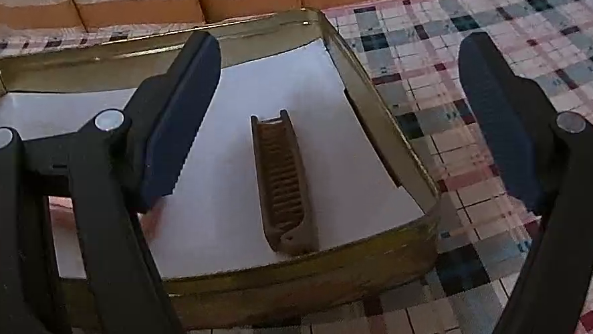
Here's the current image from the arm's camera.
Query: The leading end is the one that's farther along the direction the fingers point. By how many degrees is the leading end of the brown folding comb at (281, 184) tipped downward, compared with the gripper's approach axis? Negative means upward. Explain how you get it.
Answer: Ends: upper (271, 111); lower (294, 255)
Axis, lower to upper (right, down, forward): [-0.13, -0.74, 0.66]
Fingers: [0.08, -0.74, 0.66]
Result: -1
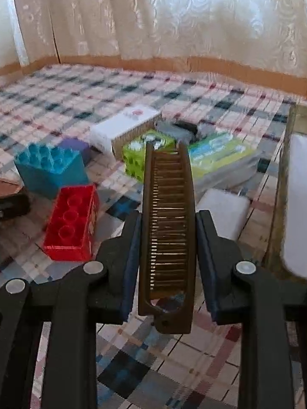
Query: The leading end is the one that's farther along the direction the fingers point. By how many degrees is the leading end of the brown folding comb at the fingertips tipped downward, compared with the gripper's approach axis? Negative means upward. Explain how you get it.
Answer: Ends: upper (168, 143); lower (168, 333)
Axis, lower to upper (right, down, forward): [0.03, -0.90, 0.44]
Fingers: [0.04, -0.45, 0.89]
Result: -38
